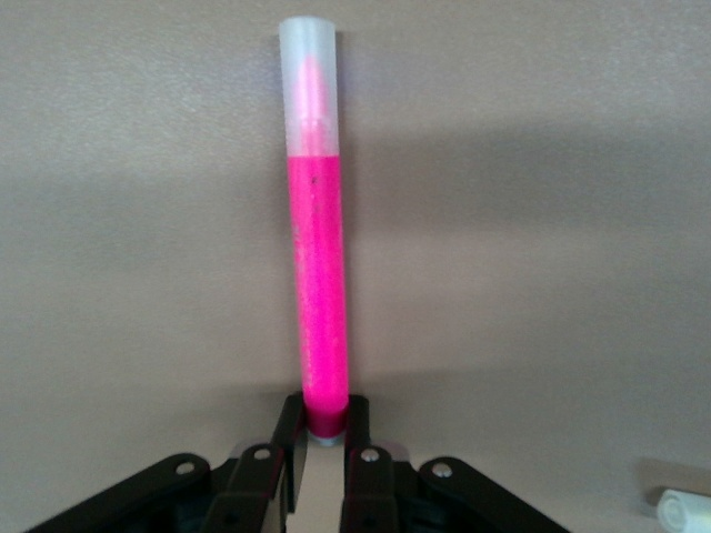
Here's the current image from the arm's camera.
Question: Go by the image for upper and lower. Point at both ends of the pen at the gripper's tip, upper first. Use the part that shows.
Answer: x=305, y=17 and x=331, y=441

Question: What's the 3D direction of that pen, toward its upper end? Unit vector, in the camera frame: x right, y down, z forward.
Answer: [-0.04, -0.97, -0.26]

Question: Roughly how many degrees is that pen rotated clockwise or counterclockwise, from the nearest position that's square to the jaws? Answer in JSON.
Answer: {"direction": "CCW", "degrees": 1}

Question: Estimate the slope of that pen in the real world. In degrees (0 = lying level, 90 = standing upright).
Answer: 1°

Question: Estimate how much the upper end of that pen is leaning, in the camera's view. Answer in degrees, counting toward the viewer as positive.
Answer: 13

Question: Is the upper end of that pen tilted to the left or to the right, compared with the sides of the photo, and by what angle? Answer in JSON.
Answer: {"direction": "left", "degrees": 3}

